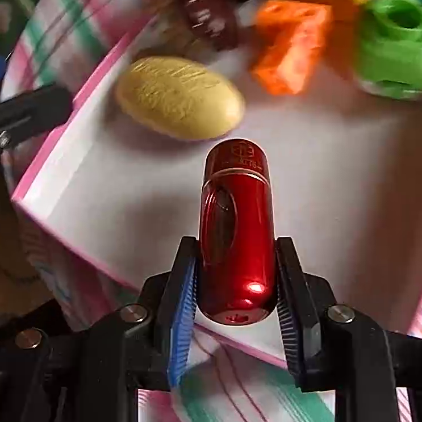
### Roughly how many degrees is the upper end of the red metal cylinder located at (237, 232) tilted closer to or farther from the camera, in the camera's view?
29 degrees farther

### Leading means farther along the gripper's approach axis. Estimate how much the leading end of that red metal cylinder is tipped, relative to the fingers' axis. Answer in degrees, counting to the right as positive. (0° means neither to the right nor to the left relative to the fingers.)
0

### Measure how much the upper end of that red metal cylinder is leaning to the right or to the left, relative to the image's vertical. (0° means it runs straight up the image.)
0 degrees

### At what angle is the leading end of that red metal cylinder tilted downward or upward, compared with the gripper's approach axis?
35 degrees up

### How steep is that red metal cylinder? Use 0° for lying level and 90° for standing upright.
11 degrees

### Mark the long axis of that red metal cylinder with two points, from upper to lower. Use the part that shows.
(236, 138) and (237, 325)

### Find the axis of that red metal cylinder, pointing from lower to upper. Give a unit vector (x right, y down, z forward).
x=0.04, y=-0.86, z=0.51

